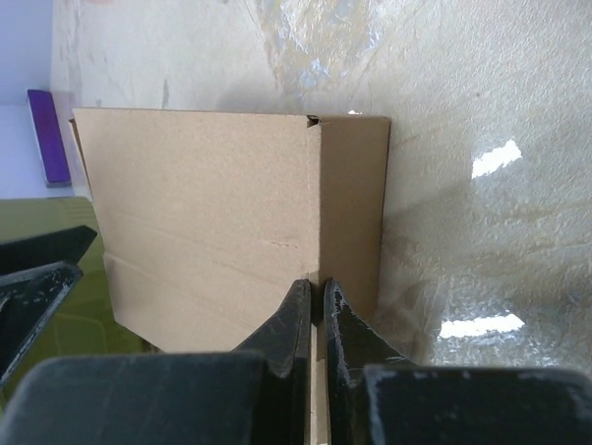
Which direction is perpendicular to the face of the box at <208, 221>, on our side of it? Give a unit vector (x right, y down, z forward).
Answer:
[-0.65, 0.26, -0.72]
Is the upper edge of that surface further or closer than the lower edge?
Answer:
Closer
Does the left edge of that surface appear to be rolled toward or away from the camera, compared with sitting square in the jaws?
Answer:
Away from the camera
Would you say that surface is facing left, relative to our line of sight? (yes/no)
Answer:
Yes
